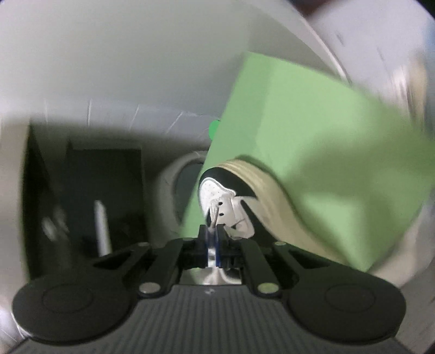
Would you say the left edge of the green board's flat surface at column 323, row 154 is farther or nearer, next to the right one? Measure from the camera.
Farther
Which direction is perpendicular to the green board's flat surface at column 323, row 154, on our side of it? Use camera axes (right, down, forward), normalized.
[-0.80, 0.01, -0.59]
